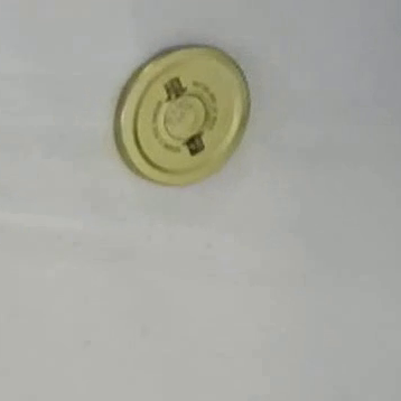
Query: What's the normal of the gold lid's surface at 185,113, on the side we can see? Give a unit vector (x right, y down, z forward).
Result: x=0.45, y=0.17, z=-0.88
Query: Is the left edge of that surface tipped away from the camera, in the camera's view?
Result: nope
